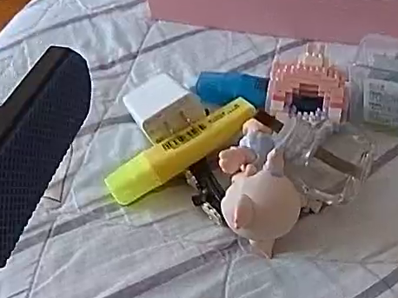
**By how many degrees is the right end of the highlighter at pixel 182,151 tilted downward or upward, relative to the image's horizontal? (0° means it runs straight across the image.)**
up by 31 deg

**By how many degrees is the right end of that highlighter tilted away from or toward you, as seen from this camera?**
away by 6 deg

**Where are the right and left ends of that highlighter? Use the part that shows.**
253,106 and 109,192

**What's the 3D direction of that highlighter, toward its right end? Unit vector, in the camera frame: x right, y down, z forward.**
(0.83, -0.54, 0.12)

